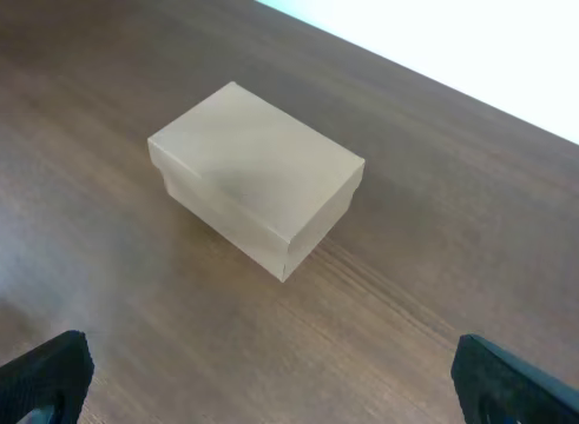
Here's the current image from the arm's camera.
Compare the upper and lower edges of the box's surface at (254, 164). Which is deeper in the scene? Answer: Upper.
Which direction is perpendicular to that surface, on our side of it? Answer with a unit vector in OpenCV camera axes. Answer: x=0.09, y=-0.55, z=-0.83
